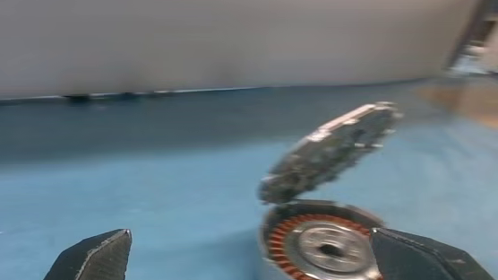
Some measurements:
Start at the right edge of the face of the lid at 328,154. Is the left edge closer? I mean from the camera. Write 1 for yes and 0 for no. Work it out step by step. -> Normal (right, down, forward): [0.38, 0.63, -0.68]
Result: 1
